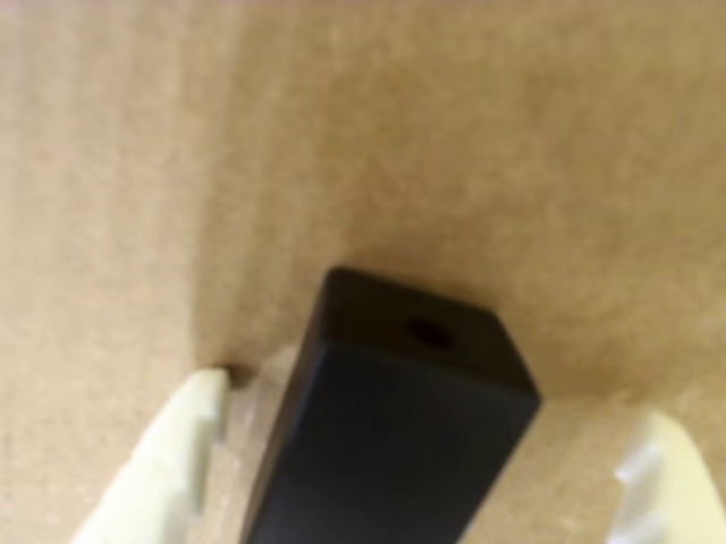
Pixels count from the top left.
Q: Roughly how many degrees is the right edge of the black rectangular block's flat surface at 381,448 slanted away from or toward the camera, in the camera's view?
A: 6° away from the camera
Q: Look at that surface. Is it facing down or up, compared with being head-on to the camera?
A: down
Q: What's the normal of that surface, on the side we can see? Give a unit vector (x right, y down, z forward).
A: (0.07, 0.44, -0.90)
